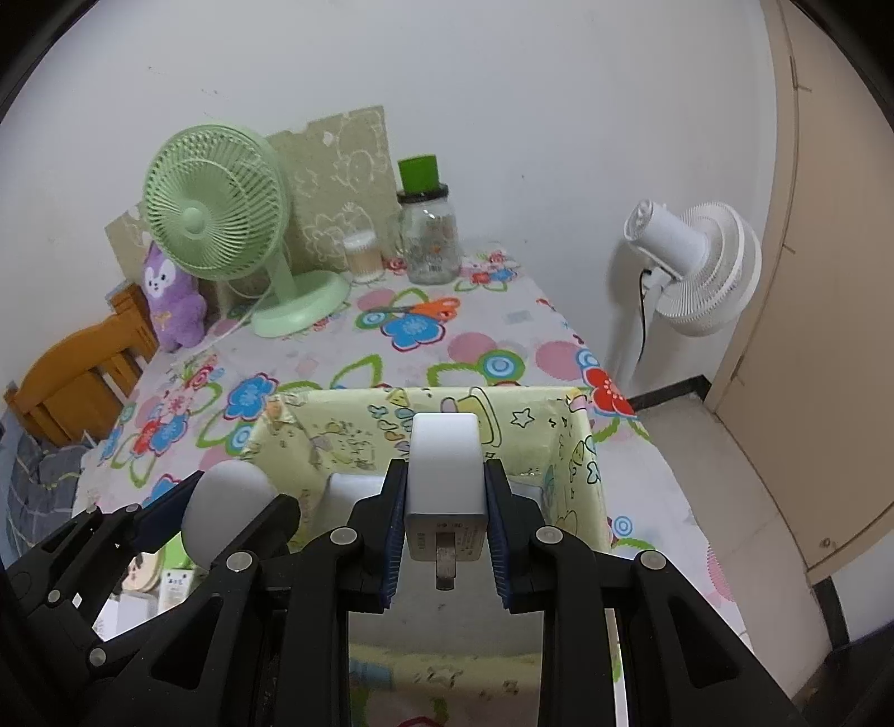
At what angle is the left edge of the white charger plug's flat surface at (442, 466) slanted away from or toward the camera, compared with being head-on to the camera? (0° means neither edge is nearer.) 1 deg away from the camera
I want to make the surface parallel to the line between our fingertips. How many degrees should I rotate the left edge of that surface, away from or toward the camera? turn it 1 deg toward the camera
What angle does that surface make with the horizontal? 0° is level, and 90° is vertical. 6 deg
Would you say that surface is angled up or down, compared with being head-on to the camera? up
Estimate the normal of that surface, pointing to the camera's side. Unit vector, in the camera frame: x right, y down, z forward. (-0.01, -0.76, -0.65)
